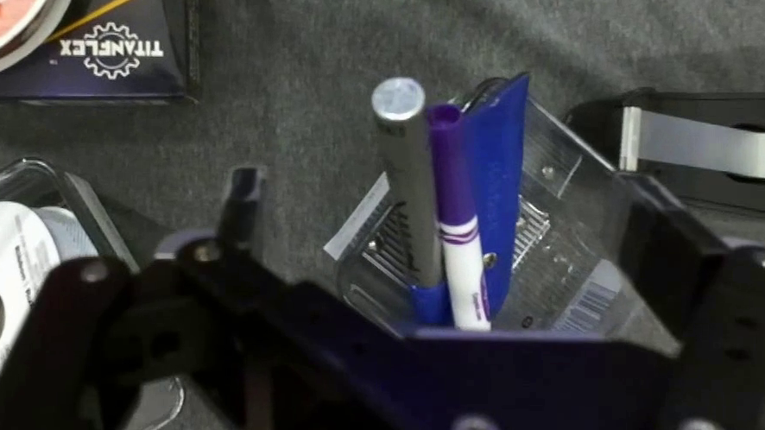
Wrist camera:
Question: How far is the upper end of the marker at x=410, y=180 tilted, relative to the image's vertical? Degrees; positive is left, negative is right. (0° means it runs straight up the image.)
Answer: 9

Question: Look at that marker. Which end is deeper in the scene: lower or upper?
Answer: the lower end

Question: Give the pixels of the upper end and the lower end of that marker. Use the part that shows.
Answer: x=393, y=77 and x=428, y=287

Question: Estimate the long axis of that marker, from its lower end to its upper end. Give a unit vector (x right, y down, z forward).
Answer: (-0.12, -0.46, -0.88)

